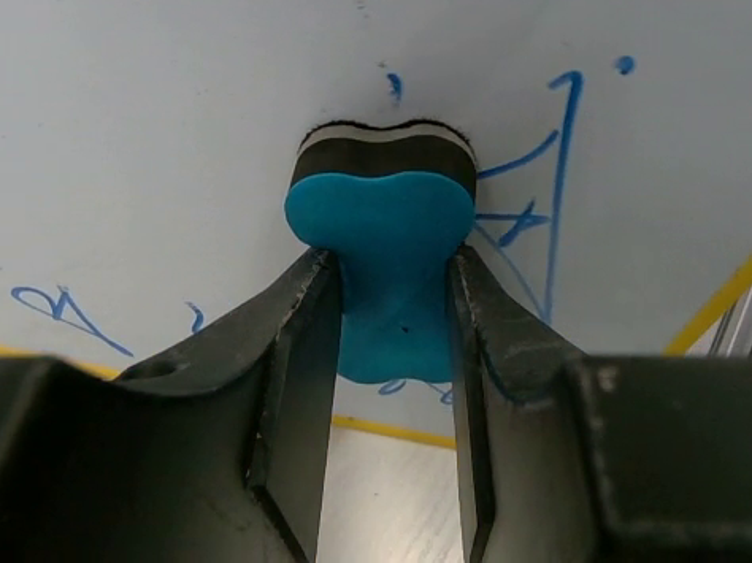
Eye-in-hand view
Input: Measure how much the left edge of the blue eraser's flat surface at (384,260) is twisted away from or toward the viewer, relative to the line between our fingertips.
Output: away by 2 degrees
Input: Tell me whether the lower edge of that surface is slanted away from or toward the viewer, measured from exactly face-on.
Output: away
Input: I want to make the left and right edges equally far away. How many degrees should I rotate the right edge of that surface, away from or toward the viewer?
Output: turn it away from the viewer by 7 degrees
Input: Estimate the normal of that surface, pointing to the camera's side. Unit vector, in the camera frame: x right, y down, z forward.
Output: x=-0.10, y=0.63, z=-0.77
